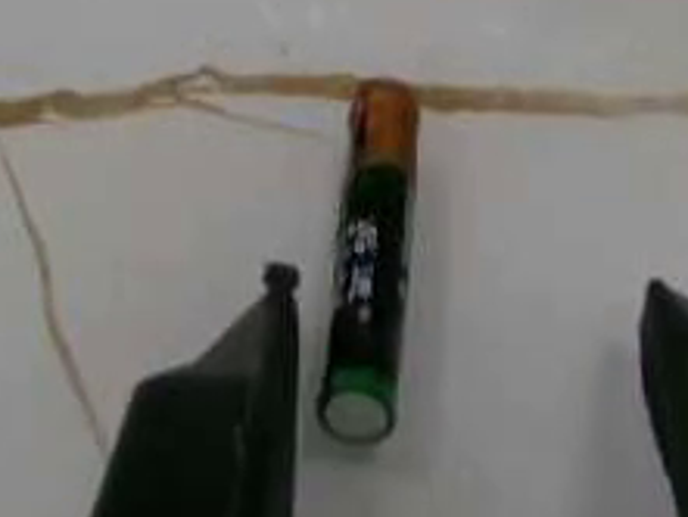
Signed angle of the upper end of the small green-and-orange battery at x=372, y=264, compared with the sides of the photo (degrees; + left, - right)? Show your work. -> Ends: upper x=390, y=81; lower x=354, y=445
Result: -6
